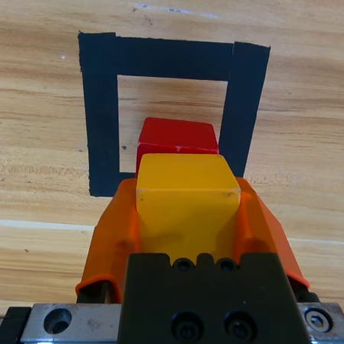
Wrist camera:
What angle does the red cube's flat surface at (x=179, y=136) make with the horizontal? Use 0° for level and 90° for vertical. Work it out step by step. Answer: Normal (right, down, forward): (0.11, -0.87, -0.47)
Up: (-0.02, 0.48, -0.87)
Result: 89 degrees
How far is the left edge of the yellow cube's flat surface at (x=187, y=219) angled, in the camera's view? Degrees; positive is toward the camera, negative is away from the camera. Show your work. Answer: Normal (right, down, forward): (0.01, 0.38, -0.93)
Result: 4
